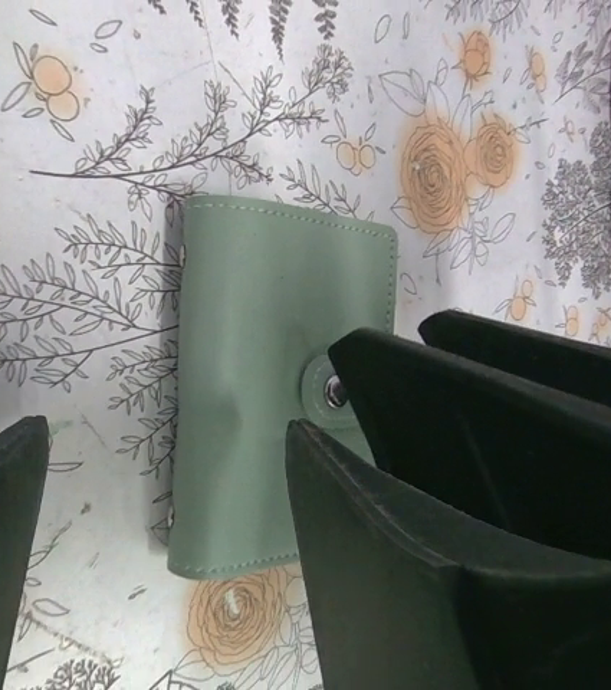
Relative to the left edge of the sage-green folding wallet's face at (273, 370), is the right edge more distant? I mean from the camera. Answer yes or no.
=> yes
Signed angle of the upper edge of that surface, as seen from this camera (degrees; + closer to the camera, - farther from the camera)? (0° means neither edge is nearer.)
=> 4
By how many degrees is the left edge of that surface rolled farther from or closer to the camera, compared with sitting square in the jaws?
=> 27 degrees closer to the camera
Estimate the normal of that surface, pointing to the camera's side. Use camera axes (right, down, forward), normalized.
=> (0.63, 0.03, -0.77)
